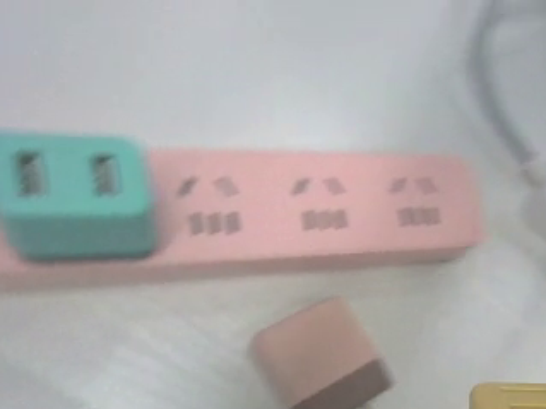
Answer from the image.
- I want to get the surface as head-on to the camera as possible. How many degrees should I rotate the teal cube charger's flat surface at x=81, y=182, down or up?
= Turn it down by 22°.
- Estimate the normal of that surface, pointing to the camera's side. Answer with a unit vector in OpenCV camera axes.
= x=0.16, y=-0.36, z=-0.92
